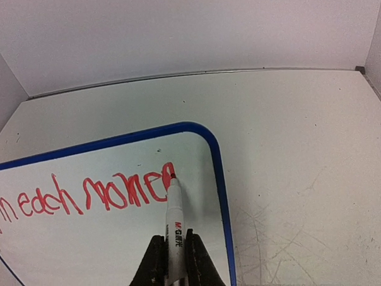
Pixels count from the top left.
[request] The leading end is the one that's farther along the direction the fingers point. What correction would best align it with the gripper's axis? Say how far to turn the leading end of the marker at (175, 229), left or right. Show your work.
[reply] Ends: upper (172, 173); lower (177, 285)
Axis, lower to upper (right, down, forward): (-0.10, -0.34, 0.94)
Fingers: (-0.07, -0.48, 0.88)
Result: turn it right by 2 degrees
